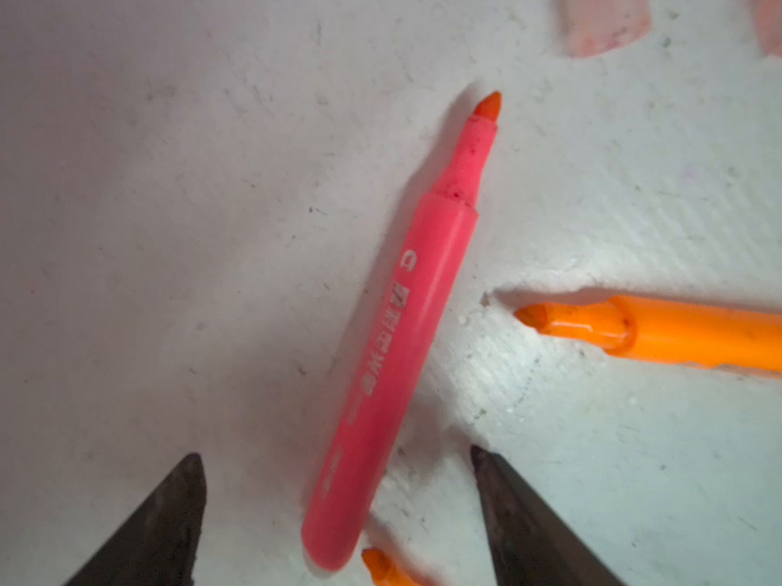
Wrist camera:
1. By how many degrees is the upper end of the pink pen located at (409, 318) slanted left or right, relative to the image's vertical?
right by 20°
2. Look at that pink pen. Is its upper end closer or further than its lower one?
closer
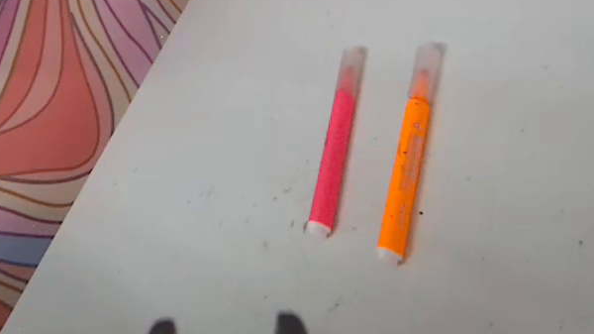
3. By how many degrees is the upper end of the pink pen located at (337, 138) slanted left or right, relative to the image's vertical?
right by 10°
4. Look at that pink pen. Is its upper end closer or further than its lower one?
further
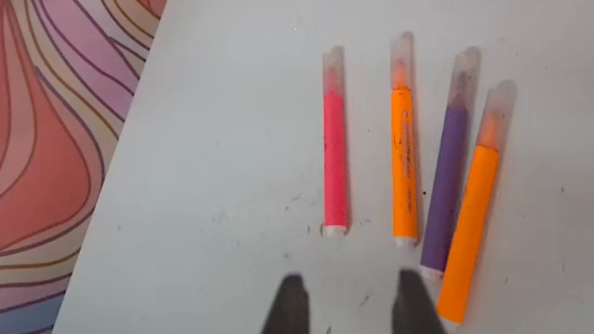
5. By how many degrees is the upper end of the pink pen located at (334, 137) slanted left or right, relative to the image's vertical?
left by 1°
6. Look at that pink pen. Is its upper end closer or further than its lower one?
further
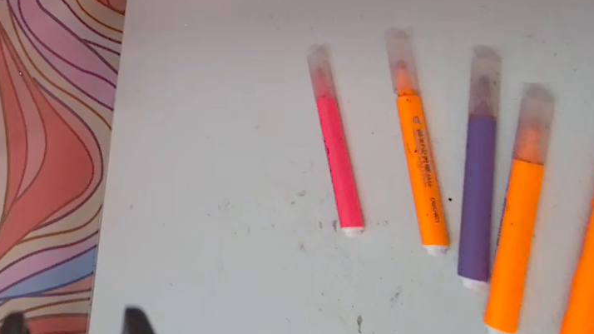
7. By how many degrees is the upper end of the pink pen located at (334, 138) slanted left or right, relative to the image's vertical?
left by 11°
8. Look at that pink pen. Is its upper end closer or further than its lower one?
further
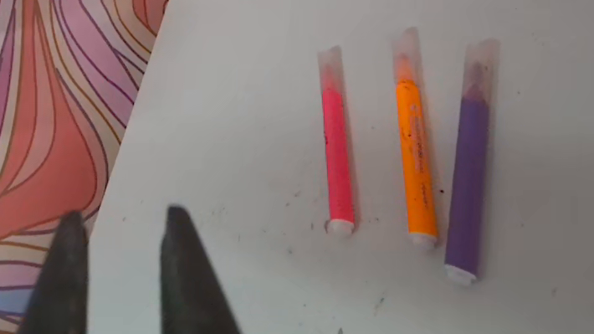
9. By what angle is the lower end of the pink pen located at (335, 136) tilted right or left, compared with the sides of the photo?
right by 4°
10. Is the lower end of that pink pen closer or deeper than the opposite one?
closer
